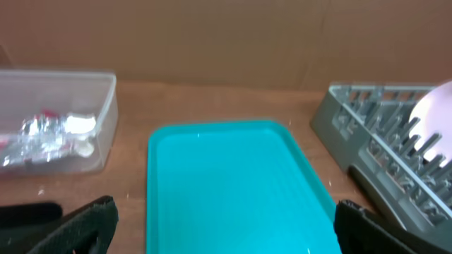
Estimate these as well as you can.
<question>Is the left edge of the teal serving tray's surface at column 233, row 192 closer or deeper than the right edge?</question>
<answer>closer</answer>
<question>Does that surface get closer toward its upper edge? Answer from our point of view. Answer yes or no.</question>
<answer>no</answer>
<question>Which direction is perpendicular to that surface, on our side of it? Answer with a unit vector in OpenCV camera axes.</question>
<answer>x=0.12, y=-0.76, z=-0.63</answer>
